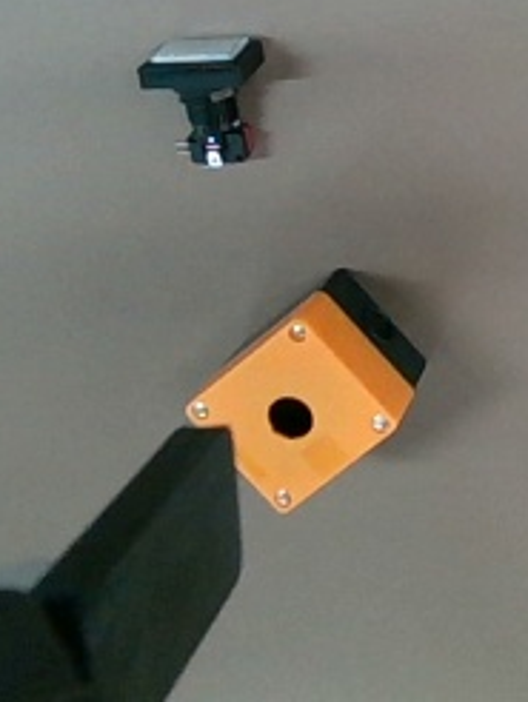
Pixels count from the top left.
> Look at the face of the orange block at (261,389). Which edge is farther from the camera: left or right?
Left.
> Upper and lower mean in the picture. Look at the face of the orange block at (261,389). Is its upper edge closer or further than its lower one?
Closer.
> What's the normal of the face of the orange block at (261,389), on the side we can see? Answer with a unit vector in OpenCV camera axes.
[-0.33, 0.45, -0.83]
